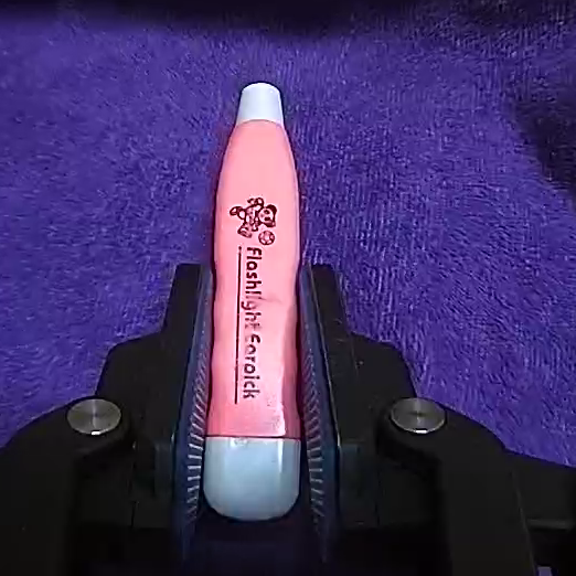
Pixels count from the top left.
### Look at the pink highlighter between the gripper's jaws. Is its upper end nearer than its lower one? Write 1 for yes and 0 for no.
0

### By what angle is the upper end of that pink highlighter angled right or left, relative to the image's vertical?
1 degree right

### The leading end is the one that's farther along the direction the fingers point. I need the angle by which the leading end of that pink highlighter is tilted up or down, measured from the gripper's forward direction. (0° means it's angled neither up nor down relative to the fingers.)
36 degrees up

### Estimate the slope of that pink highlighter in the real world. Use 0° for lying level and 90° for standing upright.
6 degrees

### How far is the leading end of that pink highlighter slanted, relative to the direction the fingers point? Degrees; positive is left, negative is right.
-1

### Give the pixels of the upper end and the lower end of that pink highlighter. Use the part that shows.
[259, 84] and [252, 520]

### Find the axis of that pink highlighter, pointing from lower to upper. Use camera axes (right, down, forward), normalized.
x=-0.01, y=-0.91, z=0.42

